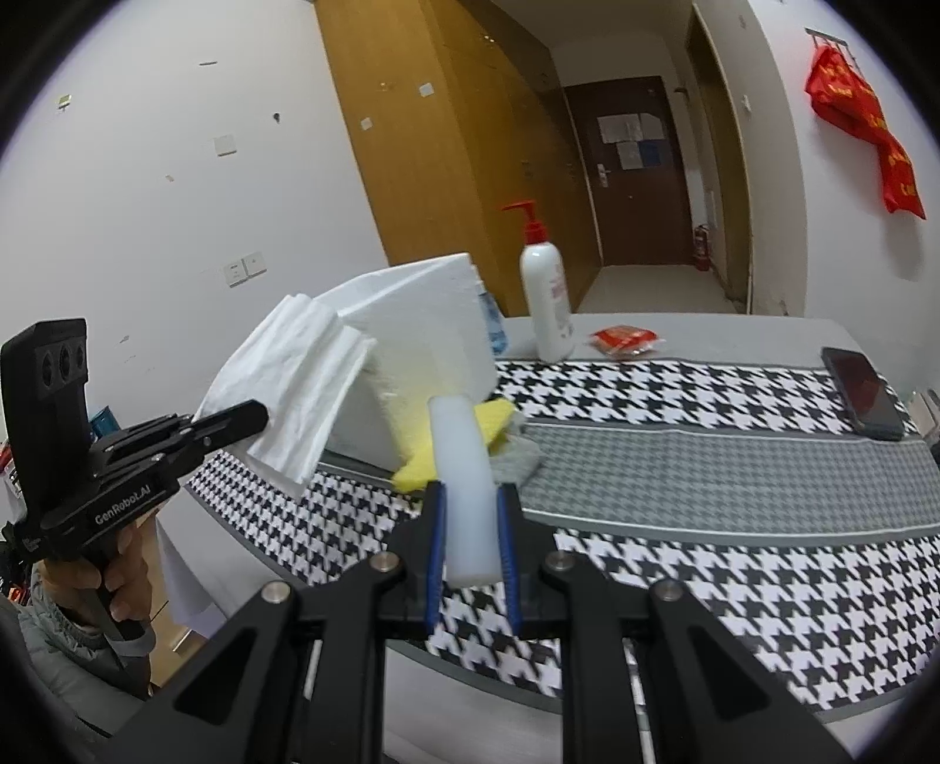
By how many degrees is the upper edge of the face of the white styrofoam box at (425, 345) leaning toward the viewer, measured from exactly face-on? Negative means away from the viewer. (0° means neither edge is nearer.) 0
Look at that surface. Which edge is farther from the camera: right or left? The right edge
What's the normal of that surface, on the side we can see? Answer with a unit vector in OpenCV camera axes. x=0.82, y=0.06, z=-0.57
